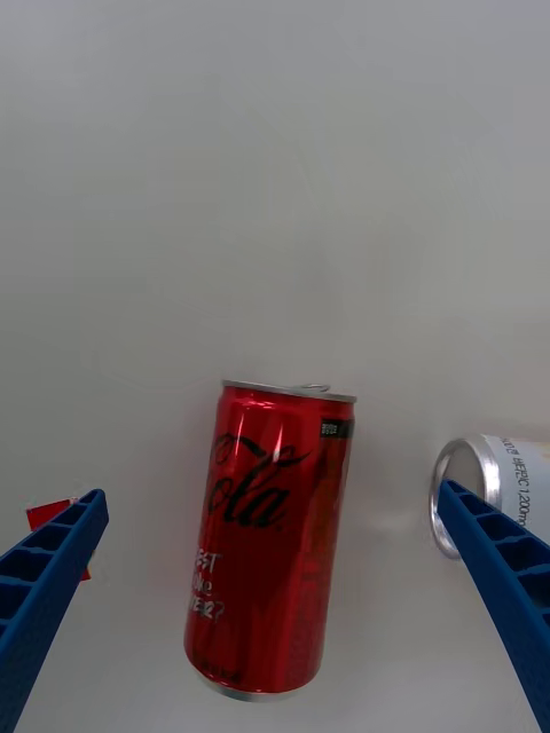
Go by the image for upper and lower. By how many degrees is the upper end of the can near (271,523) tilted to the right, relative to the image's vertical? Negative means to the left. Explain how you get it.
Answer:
Ends: upper (294,380); lower (242,699)
Result: 9
